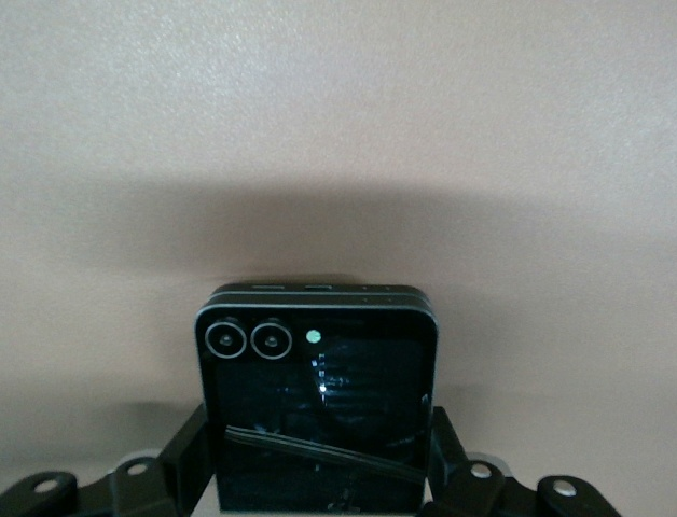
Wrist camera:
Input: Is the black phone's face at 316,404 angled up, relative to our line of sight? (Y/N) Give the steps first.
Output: Normal (right, down, forward): (-0.01, 0.27, -0.96)
Result: N
